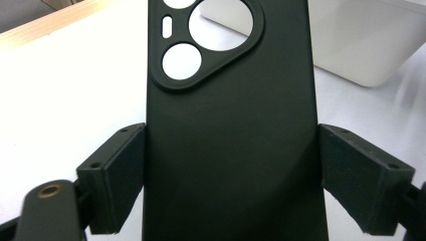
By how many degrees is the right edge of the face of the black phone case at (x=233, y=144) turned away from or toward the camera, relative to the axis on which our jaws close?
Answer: Toward by 2 degrees.
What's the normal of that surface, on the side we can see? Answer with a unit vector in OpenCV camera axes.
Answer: (-0.03, -0.08, -1.00)
